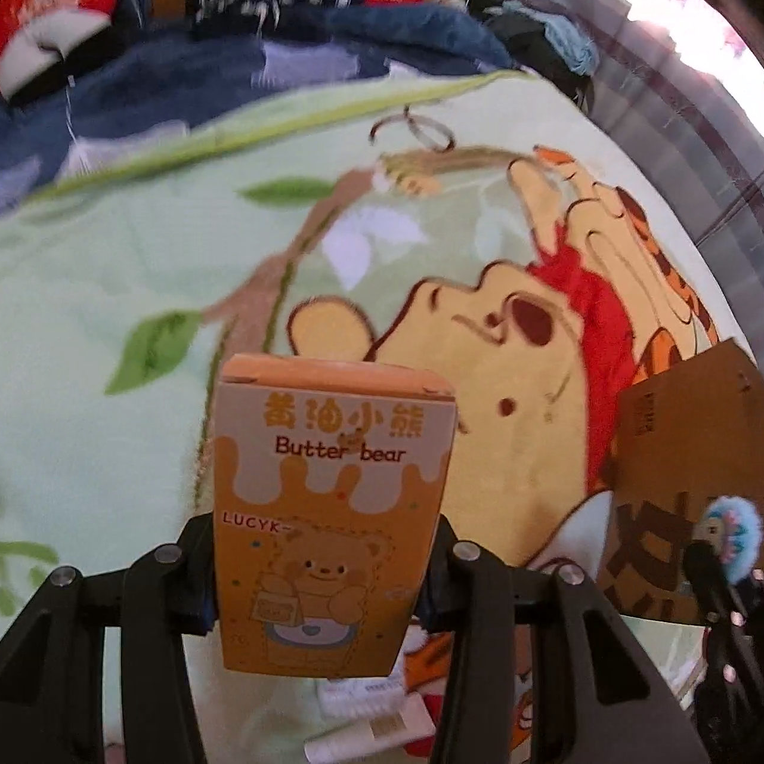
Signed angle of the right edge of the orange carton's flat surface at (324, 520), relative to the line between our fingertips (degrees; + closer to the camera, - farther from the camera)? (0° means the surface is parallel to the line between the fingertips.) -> 1
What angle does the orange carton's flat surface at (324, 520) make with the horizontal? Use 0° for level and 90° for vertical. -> 25°
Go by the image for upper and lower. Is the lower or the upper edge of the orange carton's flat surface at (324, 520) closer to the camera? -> upper
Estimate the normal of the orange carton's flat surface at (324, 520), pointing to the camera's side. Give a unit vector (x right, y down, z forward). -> x=0.15, y=0.12, z=-0.98
